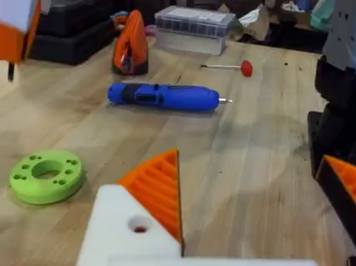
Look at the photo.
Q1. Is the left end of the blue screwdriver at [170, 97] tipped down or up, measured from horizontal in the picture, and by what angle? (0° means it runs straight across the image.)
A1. Up by 4°

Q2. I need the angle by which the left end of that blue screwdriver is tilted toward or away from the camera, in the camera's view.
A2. Away from the camera by 7°

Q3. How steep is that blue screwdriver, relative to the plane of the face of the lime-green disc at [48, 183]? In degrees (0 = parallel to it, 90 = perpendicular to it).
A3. 2°

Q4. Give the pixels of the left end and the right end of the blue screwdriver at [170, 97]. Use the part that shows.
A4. [108, 92] and [231, 101]

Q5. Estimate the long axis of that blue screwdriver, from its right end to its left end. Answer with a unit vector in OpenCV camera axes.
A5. [-0.99, -0.08, 0.09]

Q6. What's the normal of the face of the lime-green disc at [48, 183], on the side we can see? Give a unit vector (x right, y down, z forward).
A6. [0.05, -0.83, -0.56]

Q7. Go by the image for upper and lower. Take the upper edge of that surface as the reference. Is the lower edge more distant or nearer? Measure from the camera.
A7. Nearer

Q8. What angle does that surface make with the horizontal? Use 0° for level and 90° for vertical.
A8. 1°

